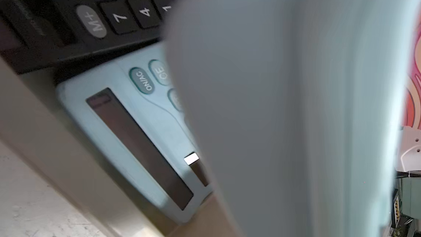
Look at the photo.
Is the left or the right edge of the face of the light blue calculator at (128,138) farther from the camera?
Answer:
the right edge
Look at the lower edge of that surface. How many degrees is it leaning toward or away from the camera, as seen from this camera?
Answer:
3 deg away from the camera
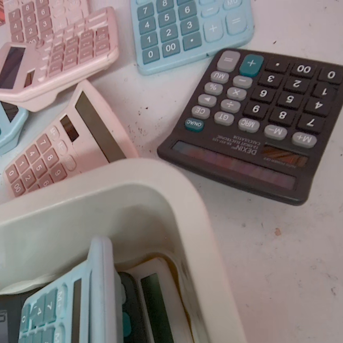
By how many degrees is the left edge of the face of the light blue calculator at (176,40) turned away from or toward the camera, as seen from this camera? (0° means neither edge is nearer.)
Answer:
7 deg away from the camera
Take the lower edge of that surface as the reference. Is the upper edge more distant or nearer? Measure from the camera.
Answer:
more distant
